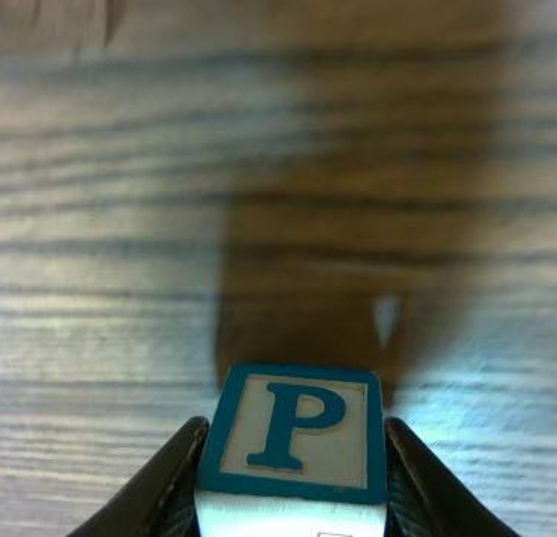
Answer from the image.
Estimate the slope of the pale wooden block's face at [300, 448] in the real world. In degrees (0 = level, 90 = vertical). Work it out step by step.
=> Normal (right, down, forward): (-0.02, -0.85, -0.52)
Up: (-0.16, 0.48, -0.86)
Result: 87 degrees
